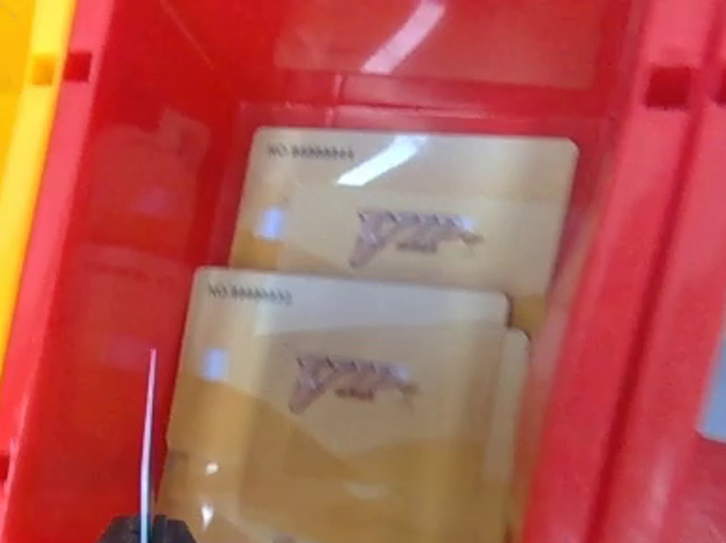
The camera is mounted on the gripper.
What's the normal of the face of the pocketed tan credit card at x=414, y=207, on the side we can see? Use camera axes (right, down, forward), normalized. x=-0.15, y=-0.25, z=-0.96
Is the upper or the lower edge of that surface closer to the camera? The lower edge.
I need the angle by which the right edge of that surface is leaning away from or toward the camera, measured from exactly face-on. 6° toward the camera.
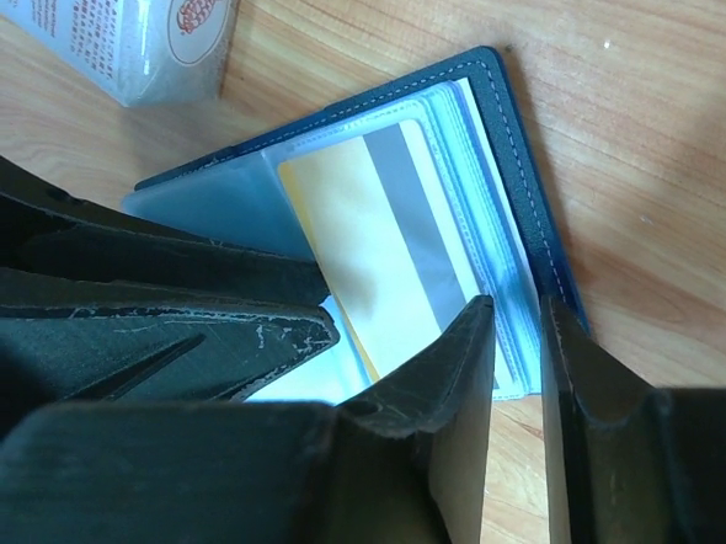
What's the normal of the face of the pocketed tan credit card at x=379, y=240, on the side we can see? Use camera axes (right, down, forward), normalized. x=-0.57, y=0.38, z=-0.73
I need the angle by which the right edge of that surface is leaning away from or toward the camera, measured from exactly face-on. 36° toward the camera.
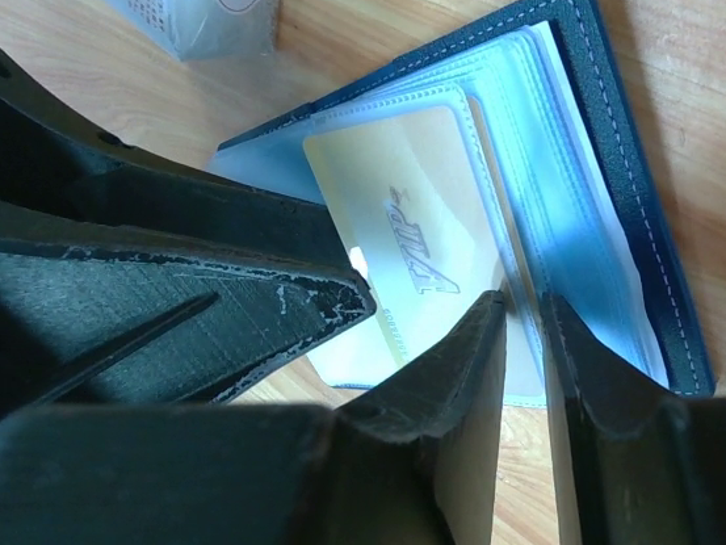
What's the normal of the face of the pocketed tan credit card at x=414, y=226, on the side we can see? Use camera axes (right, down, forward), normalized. x=-0.64, y=0.43, z=-0.64
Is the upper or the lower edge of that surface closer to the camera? The upper edge.
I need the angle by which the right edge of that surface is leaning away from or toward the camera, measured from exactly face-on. 39° toward the camera.
